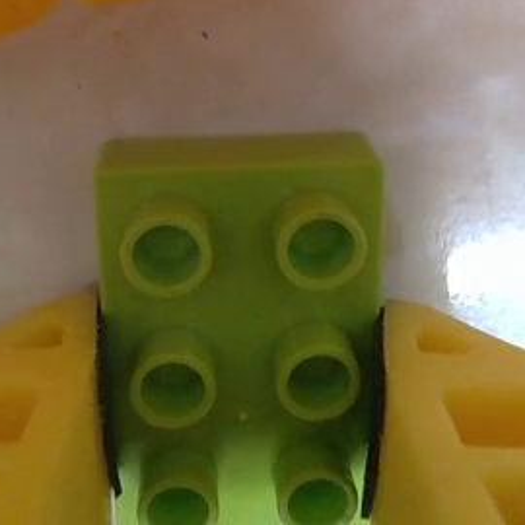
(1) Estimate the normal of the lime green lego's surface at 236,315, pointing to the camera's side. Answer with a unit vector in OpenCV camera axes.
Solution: x=0.04, y=0.43, z=-0.90
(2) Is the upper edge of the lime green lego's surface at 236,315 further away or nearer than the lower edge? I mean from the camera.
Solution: Nearer
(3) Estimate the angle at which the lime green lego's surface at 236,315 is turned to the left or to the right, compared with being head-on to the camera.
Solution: 1° to the right
